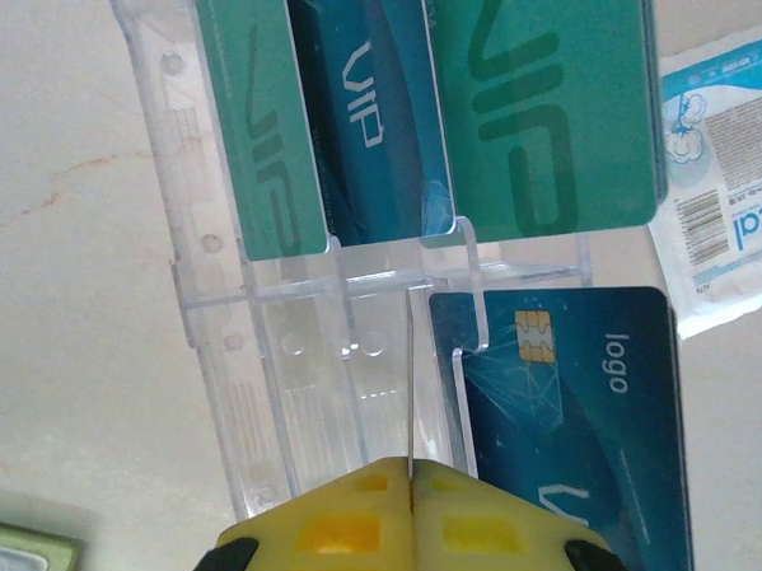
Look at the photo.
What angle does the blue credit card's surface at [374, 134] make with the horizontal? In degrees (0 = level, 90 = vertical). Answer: 48°
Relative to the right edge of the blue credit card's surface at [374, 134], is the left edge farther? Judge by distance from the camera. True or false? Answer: True
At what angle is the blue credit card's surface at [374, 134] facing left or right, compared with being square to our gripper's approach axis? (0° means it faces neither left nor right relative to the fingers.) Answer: Left by 39°
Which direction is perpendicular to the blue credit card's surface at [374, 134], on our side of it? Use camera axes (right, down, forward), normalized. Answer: x=-0.67, y=0.23, z=-0.71
